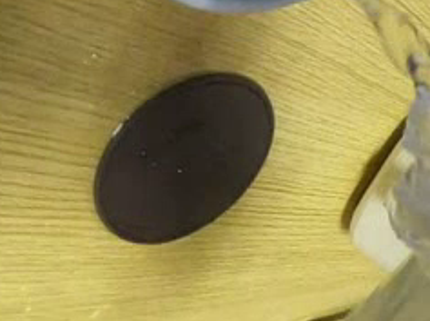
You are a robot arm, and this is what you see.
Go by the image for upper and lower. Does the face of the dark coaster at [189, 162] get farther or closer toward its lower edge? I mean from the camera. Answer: Farther
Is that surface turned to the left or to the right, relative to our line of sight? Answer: Right
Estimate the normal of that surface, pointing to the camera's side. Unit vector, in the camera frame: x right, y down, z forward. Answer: (0.57, 0.53, -0.63)
